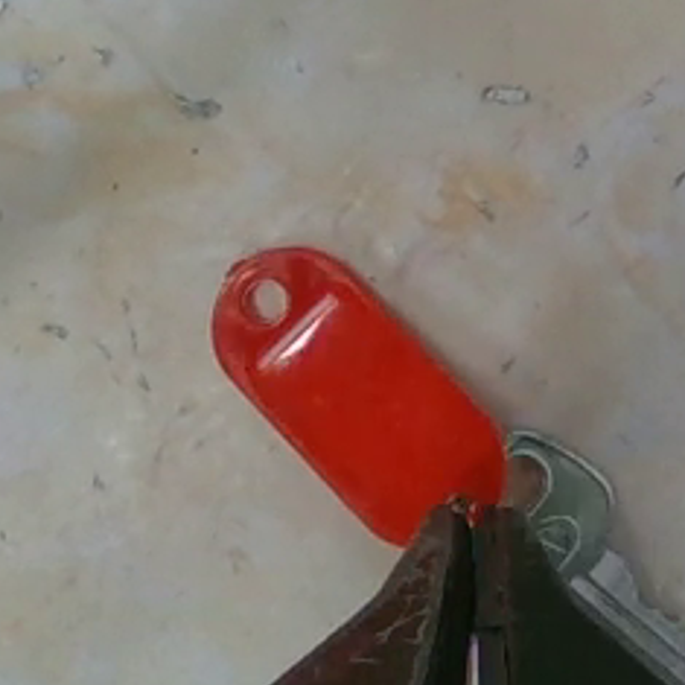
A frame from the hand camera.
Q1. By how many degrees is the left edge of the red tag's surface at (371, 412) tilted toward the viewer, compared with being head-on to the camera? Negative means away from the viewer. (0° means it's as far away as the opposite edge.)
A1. -8

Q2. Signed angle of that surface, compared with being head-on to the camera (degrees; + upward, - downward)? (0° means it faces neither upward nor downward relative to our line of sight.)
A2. -6

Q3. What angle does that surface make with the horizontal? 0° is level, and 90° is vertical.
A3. 3 degrees

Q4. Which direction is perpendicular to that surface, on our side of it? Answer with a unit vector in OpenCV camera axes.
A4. (-0.16, 0.04, -0.99)

